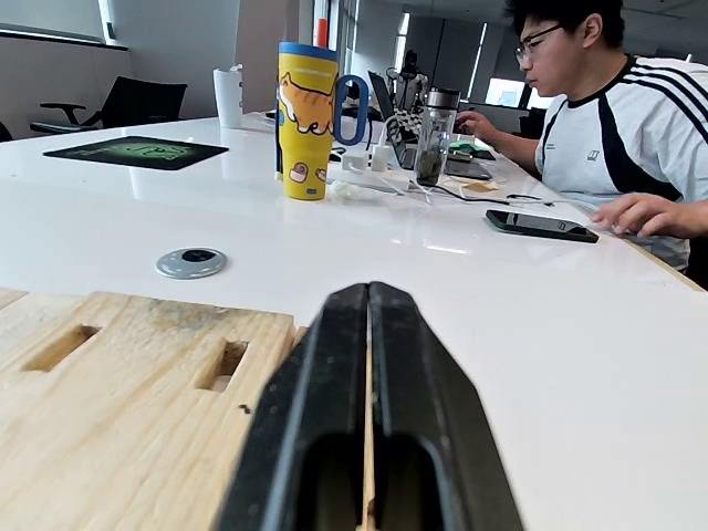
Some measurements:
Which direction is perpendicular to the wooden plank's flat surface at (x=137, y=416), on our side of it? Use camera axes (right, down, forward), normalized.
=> [0.11, -0.89, -0.45]
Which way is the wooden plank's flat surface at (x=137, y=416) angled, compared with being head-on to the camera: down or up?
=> up
